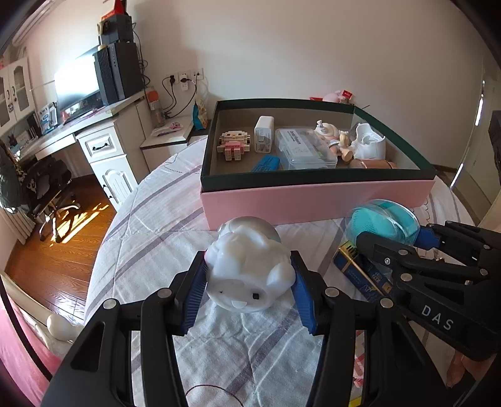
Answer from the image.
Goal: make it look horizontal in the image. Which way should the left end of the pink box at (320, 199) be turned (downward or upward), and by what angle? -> turn it up by 6°
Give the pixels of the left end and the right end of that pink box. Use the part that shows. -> (201, 211) and (435, 187)
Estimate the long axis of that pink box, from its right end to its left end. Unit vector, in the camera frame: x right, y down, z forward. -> x=-0.99, y=0.10, z=-0.03
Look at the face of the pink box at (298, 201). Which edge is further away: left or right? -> right
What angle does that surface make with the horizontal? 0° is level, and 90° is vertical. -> 88°
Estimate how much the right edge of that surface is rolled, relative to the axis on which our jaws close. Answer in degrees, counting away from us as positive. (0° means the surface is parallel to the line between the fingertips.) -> 4
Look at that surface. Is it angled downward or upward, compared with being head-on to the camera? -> down
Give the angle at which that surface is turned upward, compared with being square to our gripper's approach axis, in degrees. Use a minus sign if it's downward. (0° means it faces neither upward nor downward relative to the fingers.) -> -28
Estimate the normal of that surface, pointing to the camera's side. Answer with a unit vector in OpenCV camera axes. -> x=0.09, y=0.68, z=-0.73
